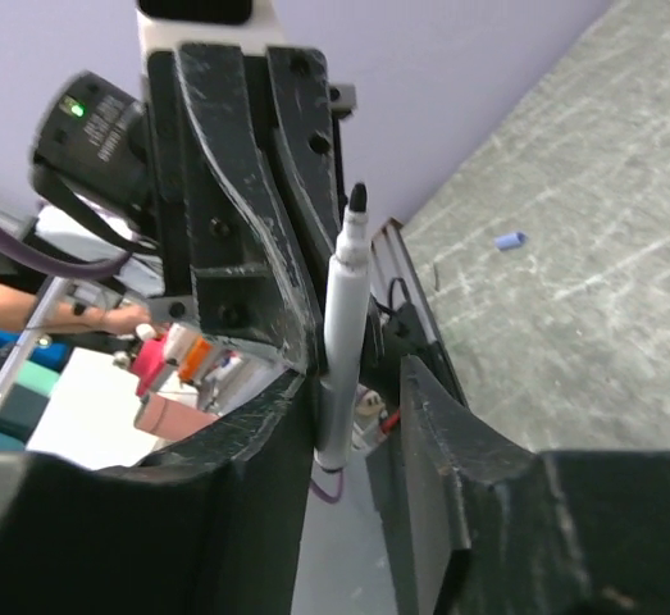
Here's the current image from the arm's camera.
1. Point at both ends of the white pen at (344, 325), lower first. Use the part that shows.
(331, 471) and (357, 183)
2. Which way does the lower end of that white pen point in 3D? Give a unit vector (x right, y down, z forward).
(-0.07, 0.86, 0.51)
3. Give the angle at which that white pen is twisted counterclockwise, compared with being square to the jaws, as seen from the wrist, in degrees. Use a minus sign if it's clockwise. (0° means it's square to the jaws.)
-7
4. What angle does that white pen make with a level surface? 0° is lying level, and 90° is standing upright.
34 degrees
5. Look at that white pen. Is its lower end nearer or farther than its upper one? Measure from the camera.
farther
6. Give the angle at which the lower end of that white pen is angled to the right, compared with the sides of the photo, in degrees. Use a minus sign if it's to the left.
-5
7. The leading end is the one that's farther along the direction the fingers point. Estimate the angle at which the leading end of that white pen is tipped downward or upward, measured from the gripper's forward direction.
upward by 70 degrees
